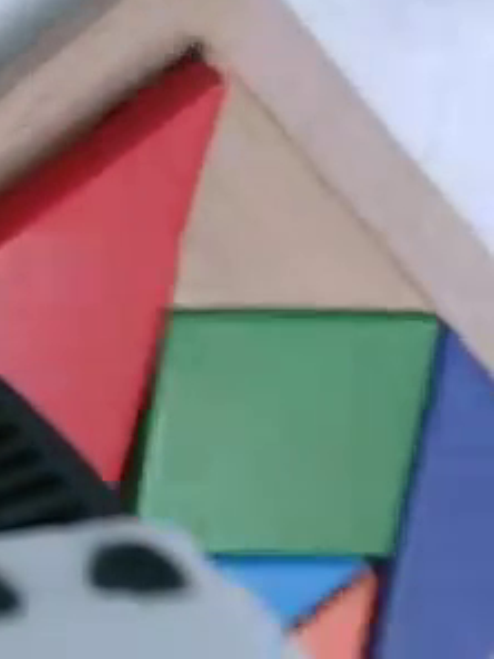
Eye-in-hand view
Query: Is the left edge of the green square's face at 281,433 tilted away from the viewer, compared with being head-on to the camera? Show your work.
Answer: Normal (right, down, forward): (0.39, 0.40, -0.83)
Result: No.
